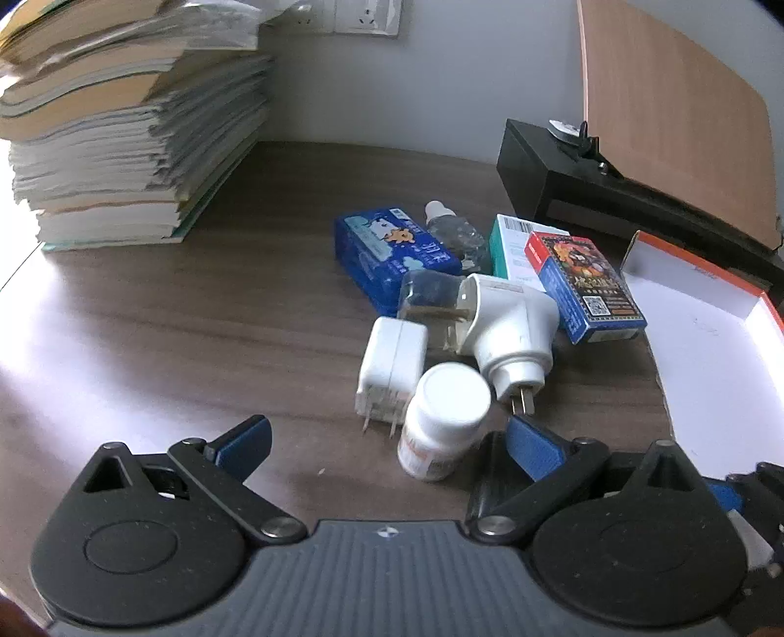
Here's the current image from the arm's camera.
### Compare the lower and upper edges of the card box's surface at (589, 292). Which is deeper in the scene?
the upper edge

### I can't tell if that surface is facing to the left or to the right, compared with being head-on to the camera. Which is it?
to the right

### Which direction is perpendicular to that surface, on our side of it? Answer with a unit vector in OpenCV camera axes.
[0.10, -0.64, -0.76]

